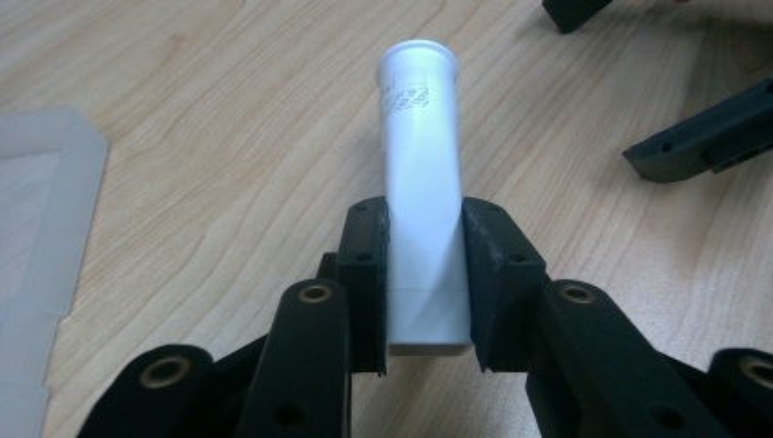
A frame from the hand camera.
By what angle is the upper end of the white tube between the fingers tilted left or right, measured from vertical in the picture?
left by 3 deg
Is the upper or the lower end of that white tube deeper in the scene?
the upper end
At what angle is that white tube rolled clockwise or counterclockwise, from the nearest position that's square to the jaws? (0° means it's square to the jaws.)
counterclockwise by 2 deg
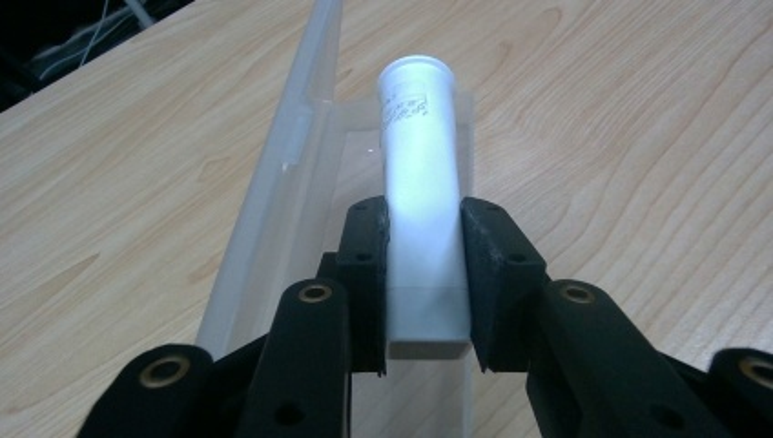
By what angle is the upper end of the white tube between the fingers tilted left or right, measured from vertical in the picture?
left by 4 deg
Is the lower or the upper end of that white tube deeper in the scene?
the upper end
